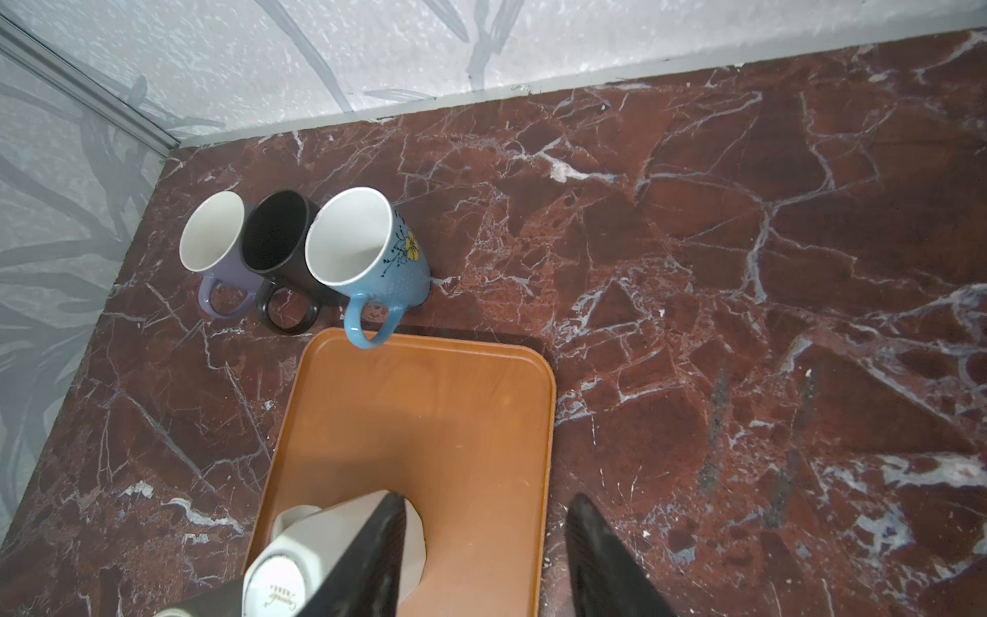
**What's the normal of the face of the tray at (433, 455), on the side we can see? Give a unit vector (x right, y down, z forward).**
x=-0.26, y=-0.31, z=-0.91

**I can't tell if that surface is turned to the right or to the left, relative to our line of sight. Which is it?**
left

